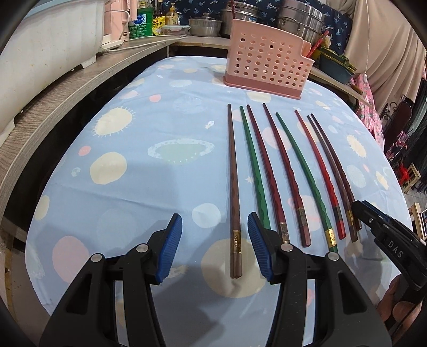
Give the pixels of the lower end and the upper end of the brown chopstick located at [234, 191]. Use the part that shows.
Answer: [235, 278] and [228, 103]
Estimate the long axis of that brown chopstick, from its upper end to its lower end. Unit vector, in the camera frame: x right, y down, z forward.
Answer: [-0.04, 0.80, -0.60]
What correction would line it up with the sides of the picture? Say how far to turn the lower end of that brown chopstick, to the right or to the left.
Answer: turn it to the left by 2 degrees
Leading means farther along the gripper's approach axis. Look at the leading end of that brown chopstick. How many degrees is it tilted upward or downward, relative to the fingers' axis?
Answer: upward by 38 degrees
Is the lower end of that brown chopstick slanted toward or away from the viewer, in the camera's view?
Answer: toward the viewer
